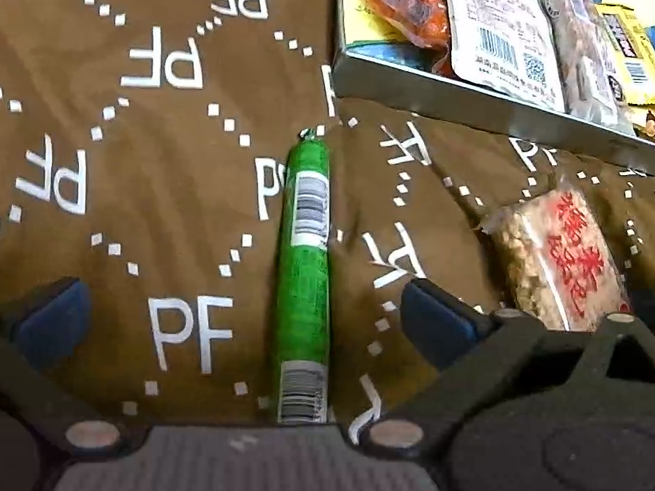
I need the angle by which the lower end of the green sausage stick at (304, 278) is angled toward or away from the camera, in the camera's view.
Toward by 32°

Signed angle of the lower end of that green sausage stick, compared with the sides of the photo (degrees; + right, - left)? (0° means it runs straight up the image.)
-2

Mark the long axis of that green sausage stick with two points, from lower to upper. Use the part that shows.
(298, 424) and (307, 130)

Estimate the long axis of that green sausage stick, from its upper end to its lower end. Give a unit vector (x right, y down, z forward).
[0.01, 0.84, -0.54]

